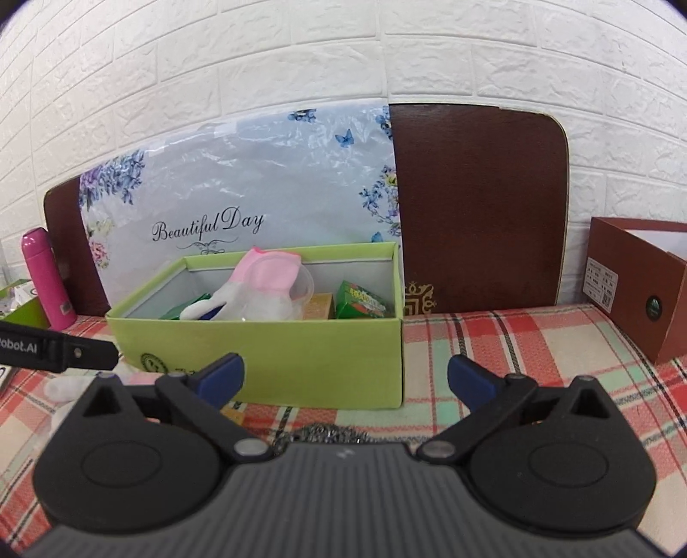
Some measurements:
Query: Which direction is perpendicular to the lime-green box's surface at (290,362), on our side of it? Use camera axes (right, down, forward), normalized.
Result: (-0.13, 0.45, -0.88)
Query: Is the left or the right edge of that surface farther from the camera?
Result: the left edge
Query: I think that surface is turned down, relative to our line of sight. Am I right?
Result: yes
